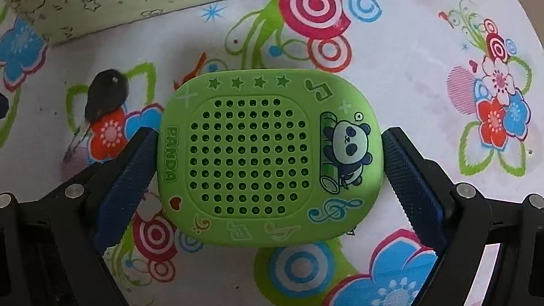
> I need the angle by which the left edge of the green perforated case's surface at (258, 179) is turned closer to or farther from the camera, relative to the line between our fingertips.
0°
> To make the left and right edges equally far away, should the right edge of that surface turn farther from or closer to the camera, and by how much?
Turn it farther from the camera by 2°
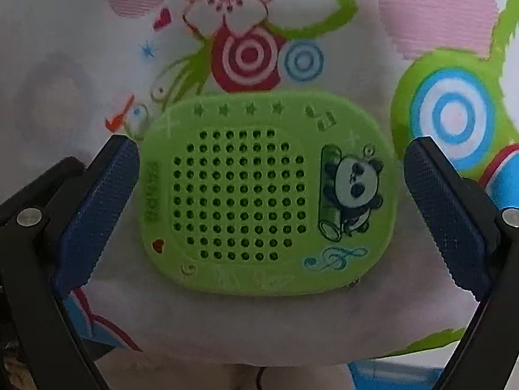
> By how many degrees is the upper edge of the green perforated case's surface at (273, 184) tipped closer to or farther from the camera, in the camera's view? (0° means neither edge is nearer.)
0°
